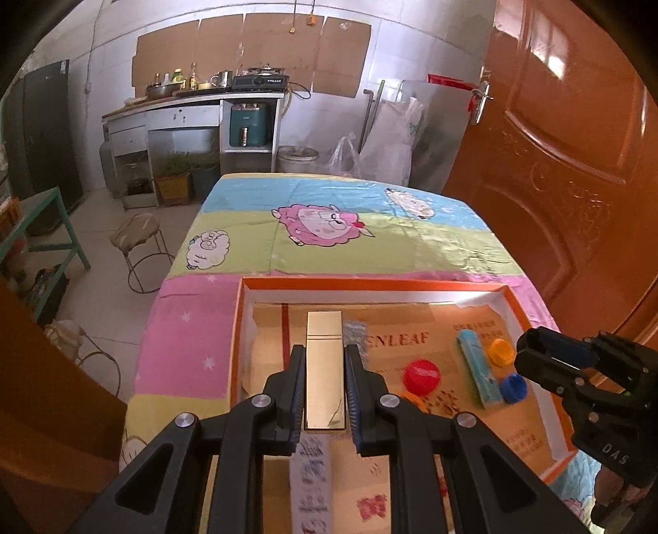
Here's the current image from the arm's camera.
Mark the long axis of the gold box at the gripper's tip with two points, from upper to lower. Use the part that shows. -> (321, 311) and (327, 430)
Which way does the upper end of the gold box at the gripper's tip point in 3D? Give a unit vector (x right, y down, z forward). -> (-0.05, -0.72, 0.69)
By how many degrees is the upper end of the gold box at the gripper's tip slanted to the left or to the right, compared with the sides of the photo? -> 3° left
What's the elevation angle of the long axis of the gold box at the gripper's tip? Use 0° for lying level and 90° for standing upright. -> 5°
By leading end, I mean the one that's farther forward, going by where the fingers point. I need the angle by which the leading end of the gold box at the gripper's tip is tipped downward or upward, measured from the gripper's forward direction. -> 36° up
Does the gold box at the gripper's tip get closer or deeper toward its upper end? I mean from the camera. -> deeper
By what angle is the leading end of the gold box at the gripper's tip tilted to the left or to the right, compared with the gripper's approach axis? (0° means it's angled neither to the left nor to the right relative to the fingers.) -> 3° left
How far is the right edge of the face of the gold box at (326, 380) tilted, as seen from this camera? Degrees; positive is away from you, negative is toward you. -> 2
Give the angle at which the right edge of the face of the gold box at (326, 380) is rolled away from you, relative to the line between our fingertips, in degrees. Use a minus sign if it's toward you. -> 1
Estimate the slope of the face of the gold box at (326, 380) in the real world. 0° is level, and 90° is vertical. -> 9°
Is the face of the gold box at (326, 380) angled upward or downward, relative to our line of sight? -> up
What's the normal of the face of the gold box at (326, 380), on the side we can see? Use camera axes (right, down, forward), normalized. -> (0.04, -0.68, -0.73)
